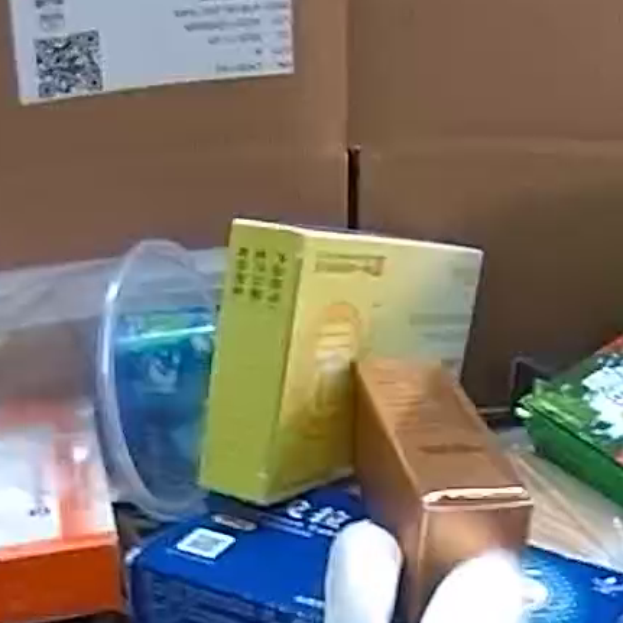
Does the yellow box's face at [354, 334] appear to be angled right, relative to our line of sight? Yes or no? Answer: yes
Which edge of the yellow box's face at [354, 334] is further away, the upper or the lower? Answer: the lower edge
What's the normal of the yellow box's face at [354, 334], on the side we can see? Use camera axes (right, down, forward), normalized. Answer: (0.87, 0.17, -0.46)
